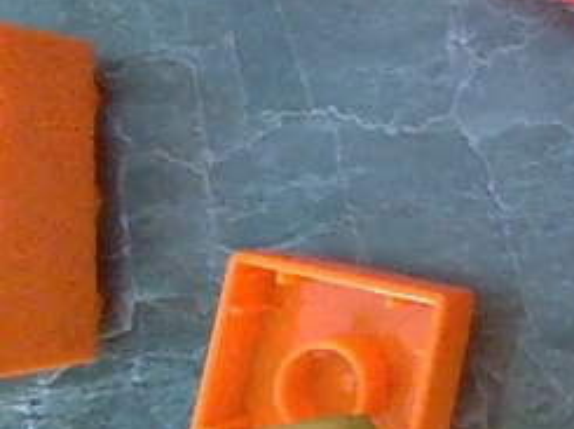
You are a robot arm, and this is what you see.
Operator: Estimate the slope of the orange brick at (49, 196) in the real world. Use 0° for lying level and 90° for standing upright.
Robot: 1°
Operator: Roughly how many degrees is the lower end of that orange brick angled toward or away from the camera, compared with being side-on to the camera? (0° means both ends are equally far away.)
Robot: 5° toward
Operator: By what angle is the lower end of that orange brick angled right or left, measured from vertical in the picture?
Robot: 0°
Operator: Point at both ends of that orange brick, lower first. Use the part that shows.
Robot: (49, 369) and (49, 26)
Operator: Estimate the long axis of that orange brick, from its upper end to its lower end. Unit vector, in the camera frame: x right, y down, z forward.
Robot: (0.05, 1.00, -0.06)
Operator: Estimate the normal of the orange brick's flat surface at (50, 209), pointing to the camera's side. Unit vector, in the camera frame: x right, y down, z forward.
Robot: (0.81, -0.08, -0.58)
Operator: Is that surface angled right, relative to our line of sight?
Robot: yep
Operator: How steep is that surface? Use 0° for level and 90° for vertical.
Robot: 90°
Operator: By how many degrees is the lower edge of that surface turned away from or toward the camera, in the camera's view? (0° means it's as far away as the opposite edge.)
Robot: 6° toward
